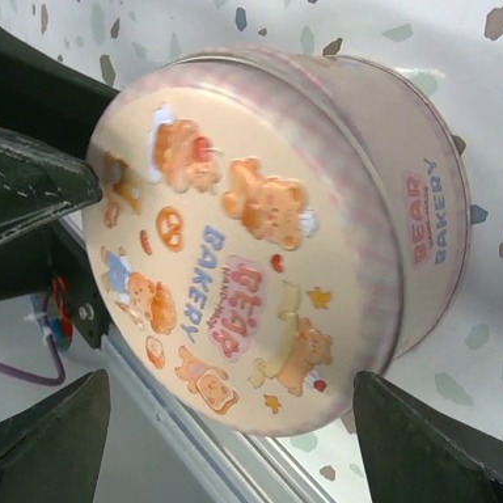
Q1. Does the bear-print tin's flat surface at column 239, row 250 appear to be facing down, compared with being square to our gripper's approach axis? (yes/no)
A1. No.

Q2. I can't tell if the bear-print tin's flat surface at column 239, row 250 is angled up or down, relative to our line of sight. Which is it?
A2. Down.

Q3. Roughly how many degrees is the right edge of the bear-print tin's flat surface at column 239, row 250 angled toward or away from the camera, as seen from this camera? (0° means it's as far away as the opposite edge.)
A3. 40 degrees toward.

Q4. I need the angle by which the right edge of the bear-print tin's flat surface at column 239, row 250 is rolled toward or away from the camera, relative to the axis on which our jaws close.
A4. 38 degrees toward.

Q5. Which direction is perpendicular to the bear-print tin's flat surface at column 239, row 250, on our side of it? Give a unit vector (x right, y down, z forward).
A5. (-0.60, 0.30, -0.74)

